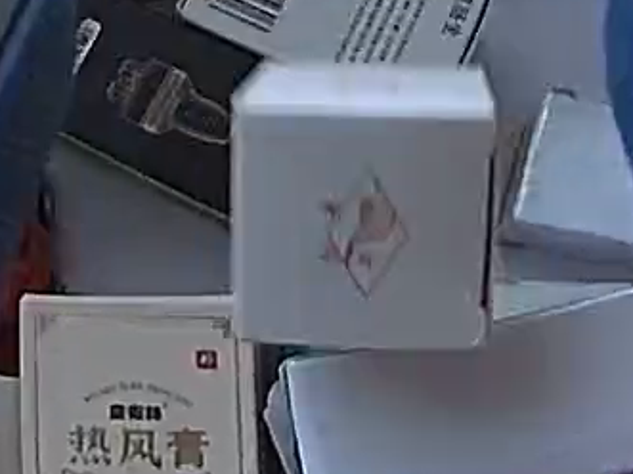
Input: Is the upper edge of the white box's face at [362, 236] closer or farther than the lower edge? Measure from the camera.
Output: closer
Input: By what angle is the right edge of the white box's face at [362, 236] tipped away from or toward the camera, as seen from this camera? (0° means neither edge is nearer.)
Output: away by 4°
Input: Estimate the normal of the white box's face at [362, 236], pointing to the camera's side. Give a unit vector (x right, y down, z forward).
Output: (0.03, 0.35, -0.94)
